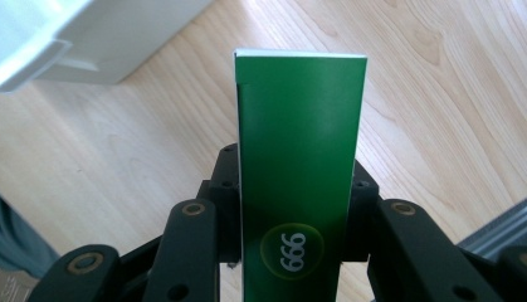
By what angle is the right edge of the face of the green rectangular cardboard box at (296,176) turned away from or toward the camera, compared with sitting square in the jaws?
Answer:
0 degrees.
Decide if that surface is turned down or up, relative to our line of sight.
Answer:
Down.
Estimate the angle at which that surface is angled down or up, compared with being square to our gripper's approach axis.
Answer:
0 degrees.
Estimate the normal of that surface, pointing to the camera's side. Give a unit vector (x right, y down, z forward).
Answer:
[0.02, 0.32, -0.95]
